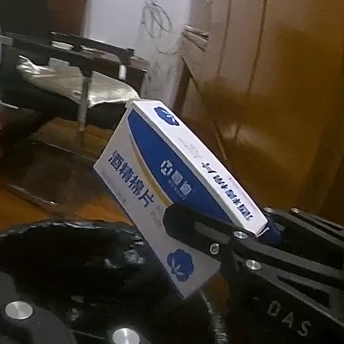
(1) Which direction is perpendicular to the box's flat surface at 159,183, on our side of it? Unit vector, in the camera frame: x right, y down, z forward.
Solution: (-0.53, 0.12, -0.84)
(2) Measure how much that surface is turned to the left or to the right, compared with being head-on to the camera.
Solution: Left by 35°
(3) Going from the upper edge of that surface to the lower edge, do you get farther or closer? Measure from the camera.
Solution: Farther
